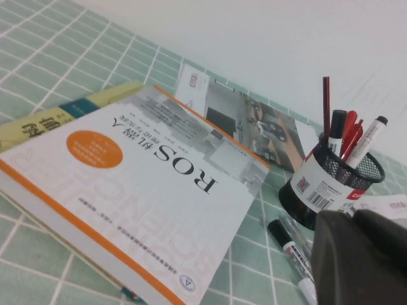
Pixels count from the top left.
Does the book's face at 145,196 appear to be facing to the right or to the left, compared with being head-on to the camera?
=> Right.
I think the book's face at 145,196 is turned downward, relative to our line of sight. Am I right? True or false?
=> False.
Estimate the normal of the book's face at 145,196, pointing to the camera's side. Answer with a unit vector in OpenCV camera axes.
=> (0.47, -0.72, -0.51)
